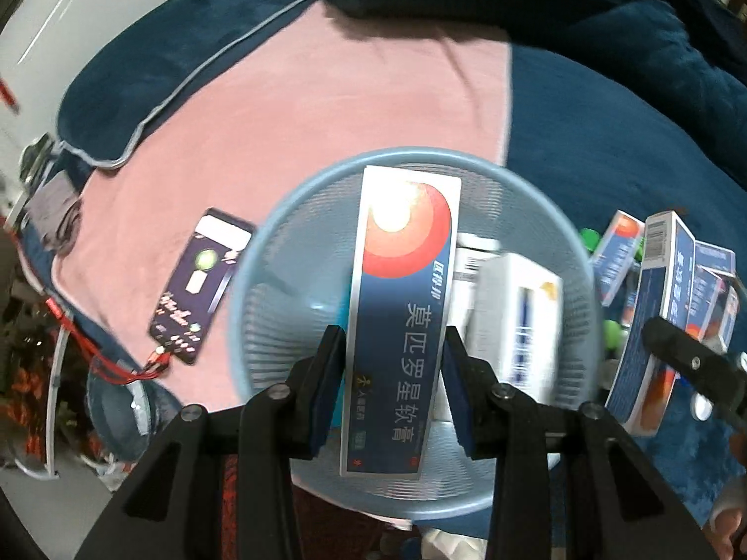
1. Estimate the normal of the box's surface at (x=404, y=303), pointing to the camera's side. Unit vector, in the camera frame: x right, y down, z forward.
[0.00, 0.06, -1.00]
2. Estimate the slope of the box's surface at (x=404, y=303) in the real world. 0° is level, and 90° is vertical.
22 deg.
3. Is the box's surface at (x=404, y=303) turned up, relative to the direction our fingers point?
Yes.
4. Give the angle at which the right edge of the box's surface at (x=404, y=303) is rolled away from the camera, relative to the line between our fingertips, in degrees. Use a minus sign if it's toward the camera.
4
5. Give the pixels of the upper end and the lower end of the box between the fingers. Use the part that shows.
(x=413, y=169) and (x=379, y=481)
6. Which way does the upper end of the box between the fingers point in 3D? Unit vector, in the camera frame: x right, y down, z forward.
[0.10, -0.99, -0.06]
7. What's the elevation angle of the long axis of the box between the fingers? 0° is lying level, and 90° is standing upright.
21 deg.
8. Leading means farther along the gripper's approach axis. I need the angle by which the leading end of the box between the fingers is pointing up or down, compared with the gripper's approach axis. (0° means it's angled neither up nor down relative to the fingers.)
Up by 74 deg.
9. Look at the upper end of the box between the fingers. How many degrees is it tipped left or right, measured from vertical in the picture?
Right by 6 deg.
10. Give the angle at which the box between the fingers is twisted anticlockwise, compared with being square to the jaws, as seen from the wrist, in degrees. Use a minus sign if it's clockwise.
-6
